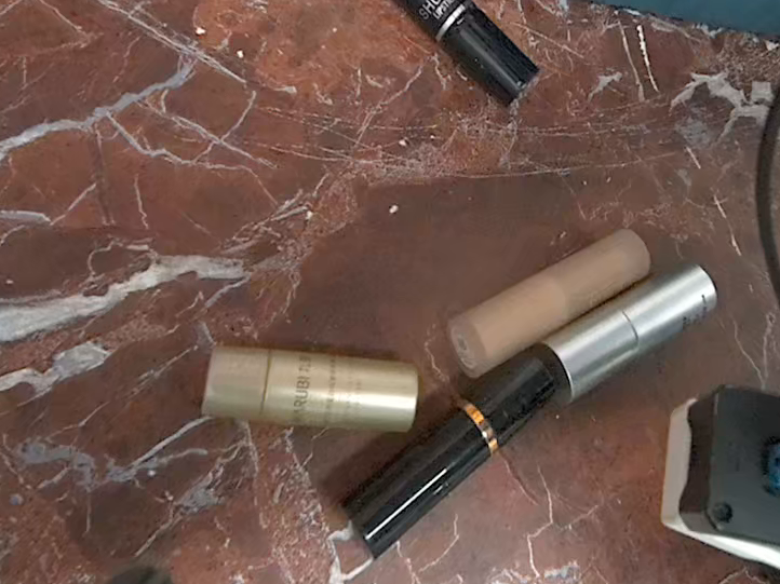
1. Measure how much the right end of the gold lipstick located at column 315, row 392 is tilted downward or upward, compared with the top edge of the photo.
Downward by 5 degrees
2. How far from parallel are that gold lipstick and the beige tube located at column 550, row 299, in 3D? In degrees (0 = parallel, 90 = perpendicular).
32 degrees
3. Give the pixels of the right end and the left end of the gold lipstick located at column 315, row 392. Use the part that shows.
column 420, row 402 and column 204, row 382
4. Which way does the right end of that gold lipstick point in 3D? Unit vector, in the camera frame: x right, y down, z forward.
(0.97, 0.14, 0.20)
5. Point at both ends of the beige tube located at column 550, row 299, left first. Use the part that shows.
column 454, row 354 and column 645, row 245
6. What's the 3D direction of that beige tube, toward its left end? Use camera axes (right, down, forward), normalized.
(-0.86, 0.40, -0.32)
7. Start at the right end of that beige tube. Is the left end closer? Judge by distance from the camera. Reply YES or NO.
YES
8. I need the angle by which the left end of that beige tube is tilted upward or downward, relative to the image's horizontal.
Downward by 30 degrees
